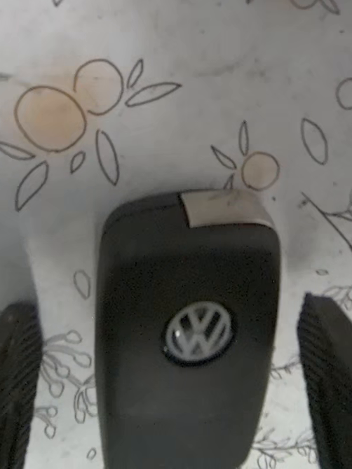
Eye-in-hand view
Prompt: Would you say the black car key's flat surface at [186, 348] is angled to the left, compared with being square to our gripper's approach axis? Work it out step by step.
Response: Normal (right, down, forward): [0.19, 0.59, -0.78]
Fingers: [-0.02, -0.73, 0.69]
Result: No

